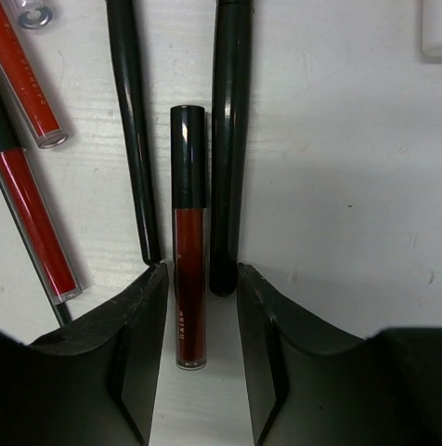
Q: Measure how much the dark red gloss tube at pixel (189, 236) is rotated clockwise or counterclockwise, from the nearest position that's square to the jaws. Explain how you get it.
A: Ends: upper (189, 106); lower (189, 369)
Axis, lower to upper (right, down, forward): (0.01, -0.99, -0.15)
Fingers: (-0.03, -0.76, 0.65)
Result: 1° clockwise
